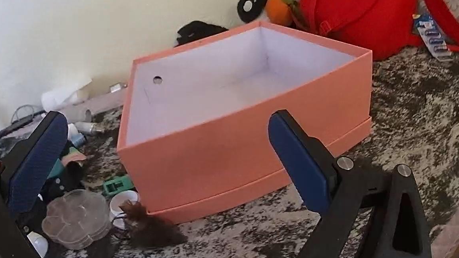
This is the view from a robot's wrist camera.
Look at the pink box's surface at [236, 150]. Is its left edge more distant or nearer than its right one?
Nearer.
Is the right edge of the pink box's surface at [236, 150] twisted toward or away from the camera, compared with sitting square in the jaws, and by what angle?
4 degrees away.
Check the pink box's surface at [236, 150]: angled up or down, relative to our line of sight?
Down.
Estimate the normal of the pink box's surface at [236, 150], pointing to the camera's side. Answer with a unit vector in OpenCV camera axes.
[0.31, 0.48, -0.82]
